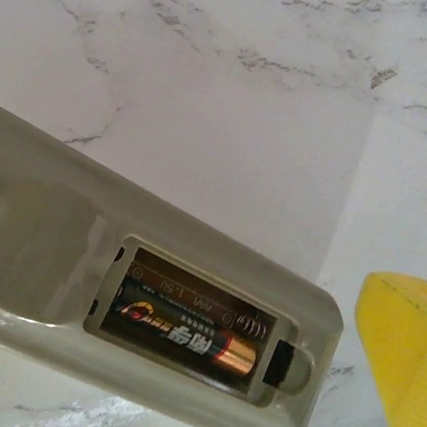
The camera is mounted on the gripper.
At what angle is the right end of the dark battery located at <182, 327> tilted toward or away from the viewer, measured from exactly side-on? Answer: 30° away from the viewer.
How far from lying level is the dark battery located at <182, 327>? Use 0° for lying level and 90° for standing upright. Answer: 1°.
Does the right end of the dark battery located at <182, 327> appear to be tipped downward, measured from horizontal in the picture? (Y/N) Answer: Y
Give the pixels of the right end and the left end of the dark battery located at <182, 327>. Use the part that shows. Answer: <253, 364> and <117, 292>
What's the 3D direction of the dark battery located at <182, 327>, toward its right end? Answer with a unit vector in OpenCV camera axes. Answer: x=0.76, y=0.47, z=0.44
